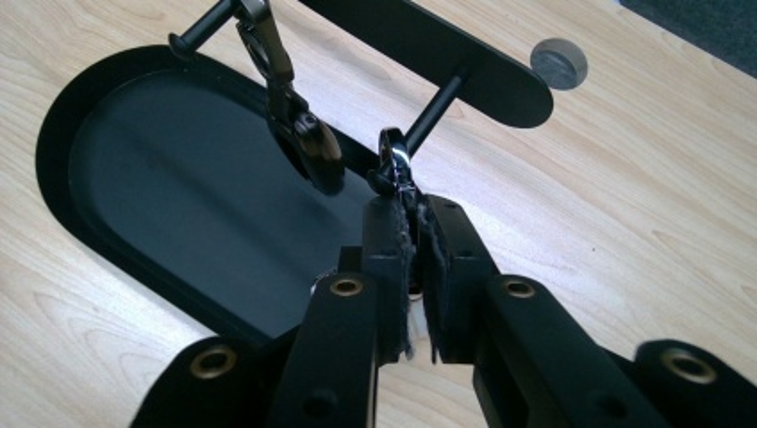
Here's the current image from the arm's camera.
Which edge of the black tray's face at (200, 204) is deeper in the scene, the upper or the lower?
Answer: Upper.
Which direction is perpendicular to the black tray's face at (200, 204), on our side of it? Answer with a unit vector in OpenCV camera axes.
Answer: x=0.05, y=-0.20, z=-0.98
